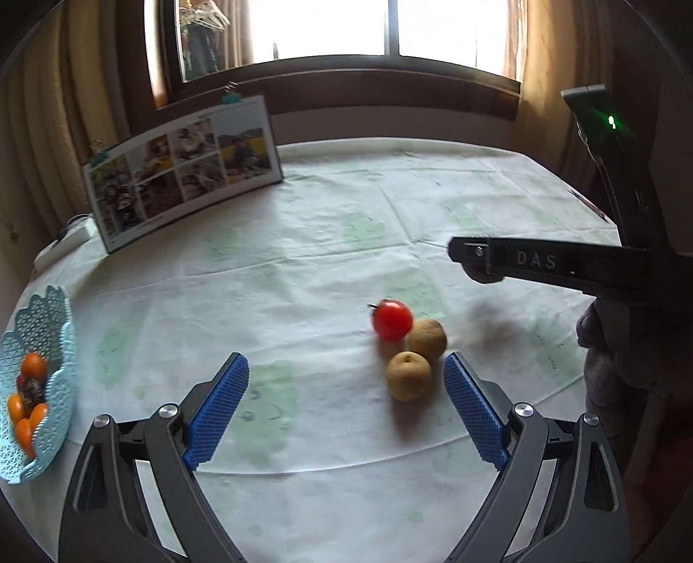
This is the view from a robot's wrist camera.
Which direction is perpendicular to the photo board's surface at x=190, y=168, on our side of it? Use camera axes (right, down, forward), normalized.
x=0.48, y=0.34, z=-0.81

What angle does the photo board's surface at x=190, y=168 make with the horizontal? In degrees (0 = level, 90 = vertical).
71°

